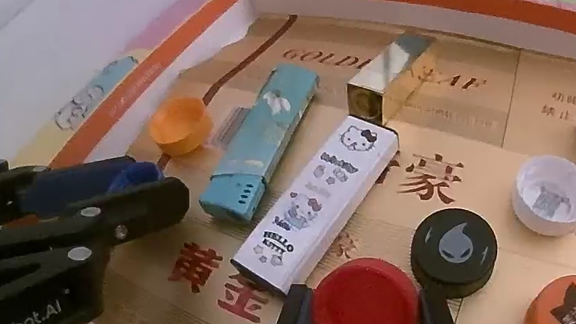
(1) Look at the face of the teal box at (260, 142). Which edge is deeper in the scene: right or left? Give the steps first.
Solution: Normal (right, down, forward): x=-0.09, y=-0.55, z=-0.83
Result: left
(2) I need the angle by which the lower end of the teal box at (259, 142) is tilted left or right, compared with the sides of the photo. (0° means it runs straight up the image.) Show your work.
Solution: Ends: lower (220, 221); upper (301, 65)
Result: left by 27°
